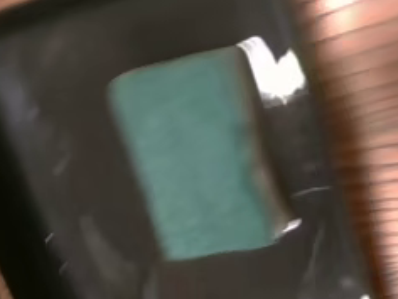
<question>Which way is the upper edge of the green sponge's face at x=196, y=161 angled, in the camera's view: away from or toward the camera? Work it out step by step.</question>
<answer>Normal (right, down, forward): [-0.32, 0.34, -0.89]
Result: toward the camera</answer>
